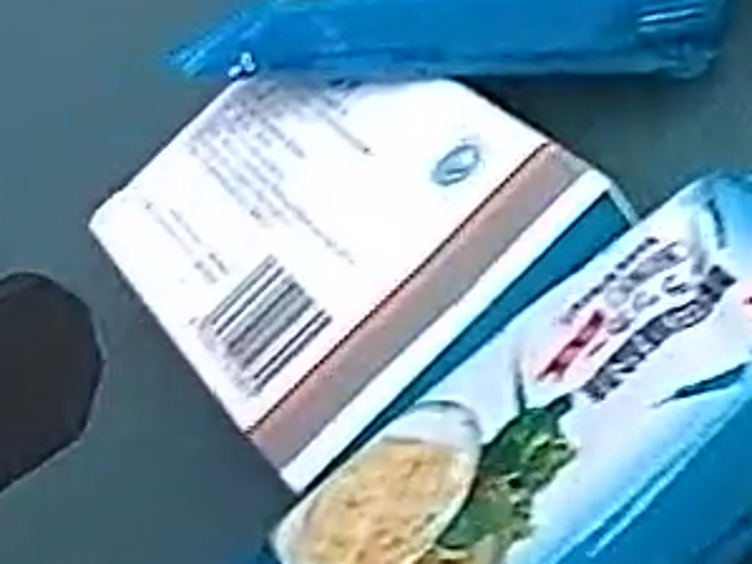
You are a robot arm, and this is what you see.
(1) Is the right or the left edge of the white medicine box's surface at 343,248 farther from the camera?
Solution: the left edge
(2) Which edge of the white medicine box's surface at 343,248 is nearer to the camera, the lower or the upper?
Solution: the lower edge
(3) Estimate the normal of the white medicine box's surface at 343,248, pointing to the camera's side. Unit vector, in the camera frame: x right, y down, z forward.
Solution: [-0.53, -0.60, -0.60]
